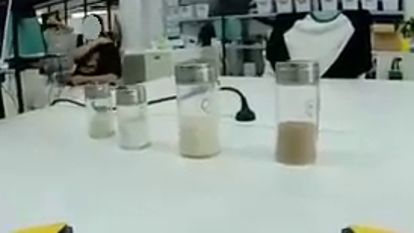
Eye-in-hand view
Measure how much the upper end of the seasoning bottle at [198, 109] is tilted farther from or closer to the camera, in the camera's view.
13° closer
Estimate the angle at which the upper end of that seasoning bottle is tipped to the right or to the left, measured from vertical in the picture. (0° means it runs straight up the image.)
5° left
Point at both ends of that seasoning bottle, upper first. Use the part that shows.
[194, 61] and [203, 157]
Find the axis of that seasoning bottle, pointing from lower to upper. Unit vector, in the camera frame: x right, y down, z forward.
[-0.08, -0.97, -0.24]
